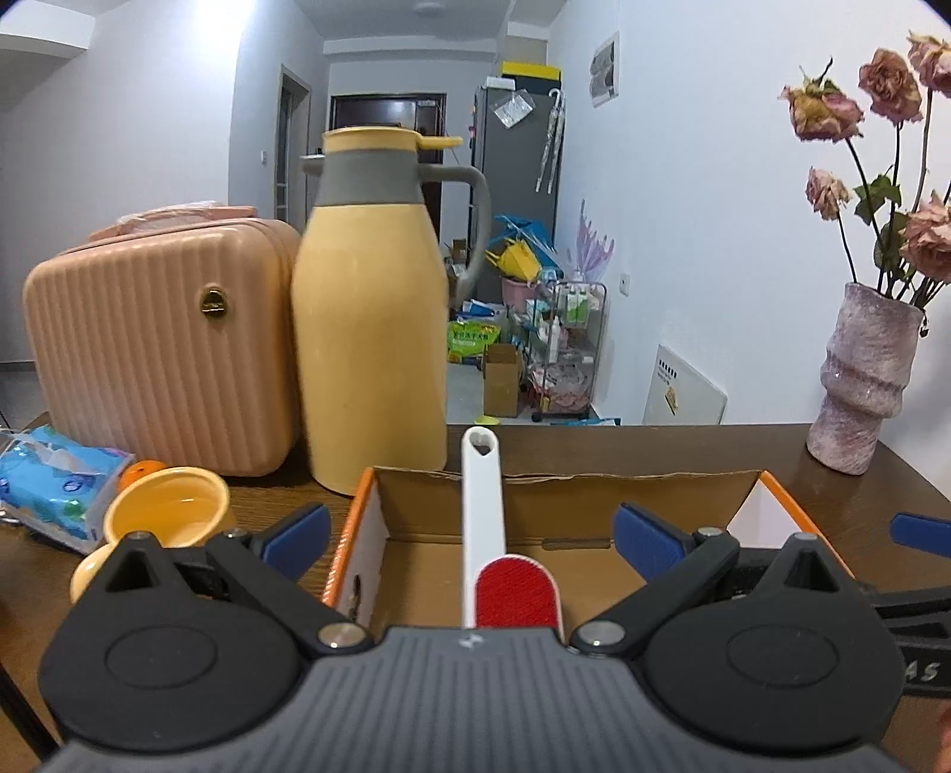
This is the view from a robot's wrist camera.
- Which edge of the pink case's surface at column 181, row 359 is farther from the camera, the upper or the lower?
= lower
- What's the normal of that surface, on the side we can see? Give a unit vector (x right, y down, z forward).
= [0.13, 0.40, -0.91]
